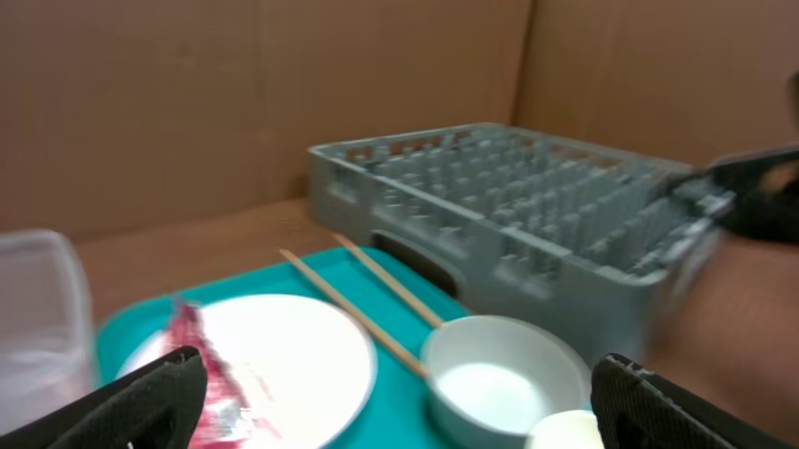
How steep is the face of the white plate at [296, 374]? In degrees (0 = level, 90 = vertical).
4 degrees
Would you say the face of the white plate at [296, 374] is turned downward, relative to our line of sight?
Nope
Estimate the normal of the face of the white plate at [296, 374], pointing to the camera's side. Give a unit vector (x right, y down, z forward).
(0.05, -0.89, -0.45)
